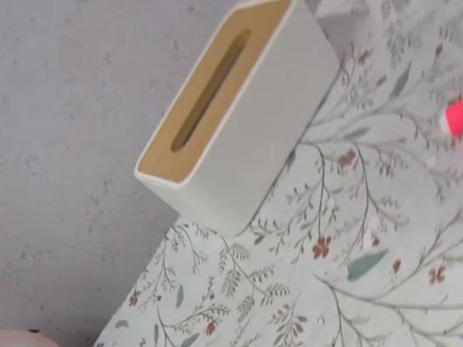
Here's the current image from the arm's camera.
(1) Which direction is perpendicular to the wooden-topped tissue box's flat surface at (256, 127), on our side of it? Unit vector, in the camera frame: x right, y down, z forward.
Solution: (0.46, 0.06, -0.89)
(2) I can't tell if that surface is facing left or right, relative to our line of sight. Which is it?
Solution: right
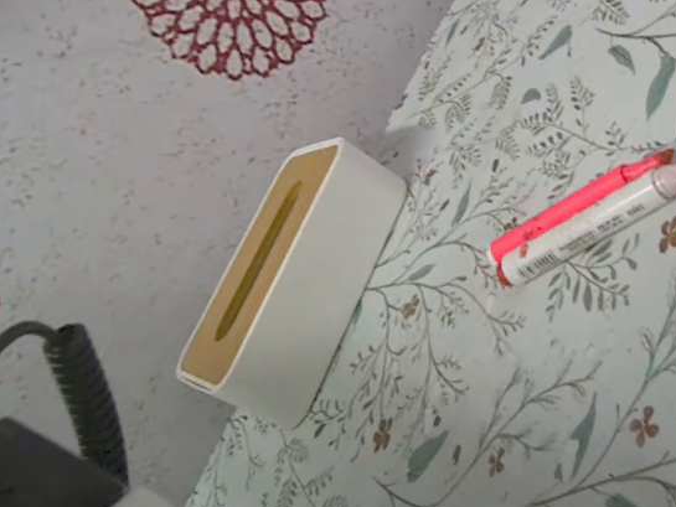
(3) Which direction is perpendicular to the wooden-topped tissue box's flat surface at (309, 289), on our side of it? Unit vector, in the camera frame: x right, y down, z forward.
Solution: (0.39, 0.01, -0.92)
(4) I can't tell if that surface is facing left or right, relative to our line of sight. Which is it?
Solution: right
